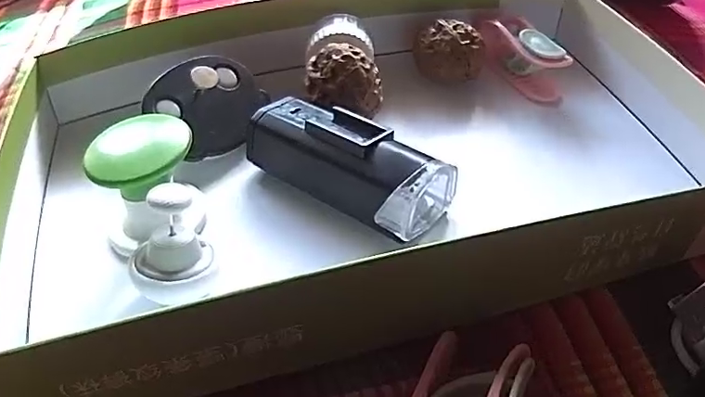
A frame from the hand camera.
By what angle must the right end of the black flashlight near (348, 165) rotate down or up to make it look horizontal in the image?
Turn it 25 degrees up
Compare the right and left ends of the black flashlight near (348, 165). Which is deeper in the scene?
Left
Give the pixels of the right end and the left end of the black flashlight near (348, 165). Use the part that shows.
(447, 212) and (250, 119)
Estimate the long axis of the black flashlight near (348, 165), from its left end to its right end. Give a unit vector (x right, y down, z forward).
(0.79, 0.40, -0.47)
